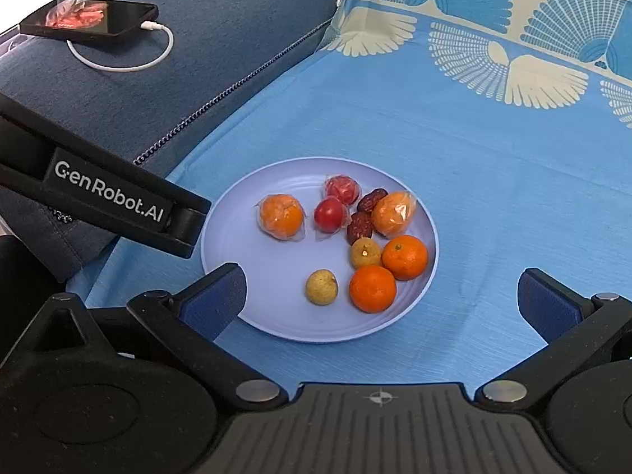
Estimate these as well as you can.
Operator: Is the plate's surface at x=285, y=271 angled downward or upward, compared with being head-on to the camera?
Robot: Up
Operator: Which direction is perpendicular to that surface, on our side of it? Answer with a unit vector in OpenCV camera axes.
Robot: [-0.01, -0.62, -0.79]
